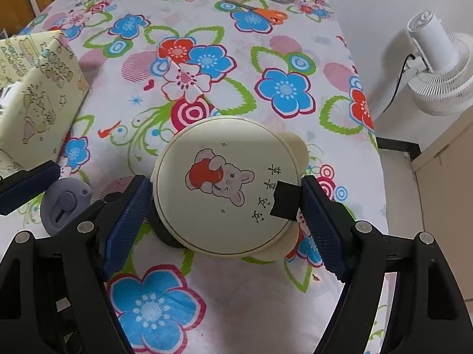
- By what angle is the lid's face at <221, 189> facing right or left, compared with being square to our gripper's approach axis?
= 1° left
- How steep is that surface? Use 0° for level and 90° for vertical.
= 9°
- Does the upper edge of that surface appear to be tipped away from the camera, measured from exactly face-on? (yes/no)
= yes
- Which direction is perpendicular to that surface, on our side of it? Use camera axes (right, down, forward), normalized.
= [0.04, -0.24, -0.97]
